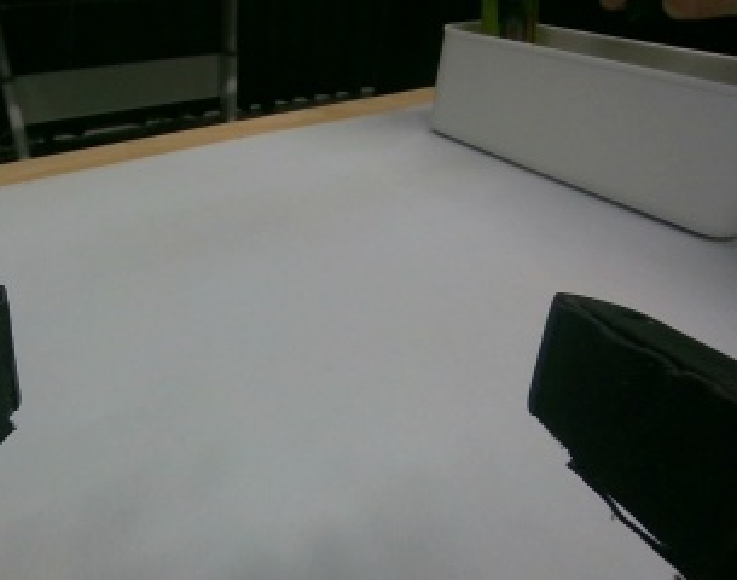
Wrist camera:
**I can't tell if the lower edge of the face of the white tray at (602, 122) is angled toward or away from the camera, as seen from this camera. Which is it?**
away

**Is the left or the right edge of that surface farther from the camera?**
left

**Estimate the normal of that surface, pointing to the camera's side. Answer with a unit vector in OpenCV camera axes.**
(-0.73, 0.33, -0.60)

